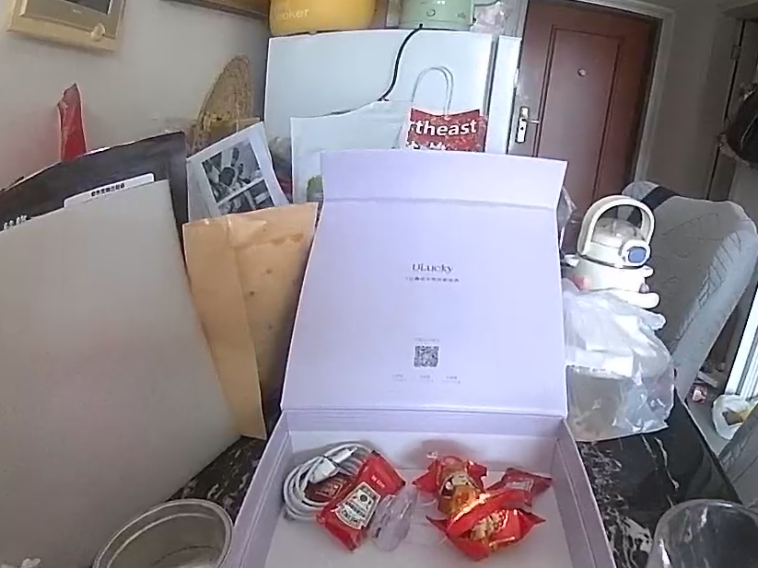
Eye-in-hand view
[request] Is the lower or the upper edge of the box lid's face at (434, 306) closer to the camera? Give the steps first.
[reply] Normal (right, down, forward): (-0.07, -0.60, -0.80)
Result: The lower edge.
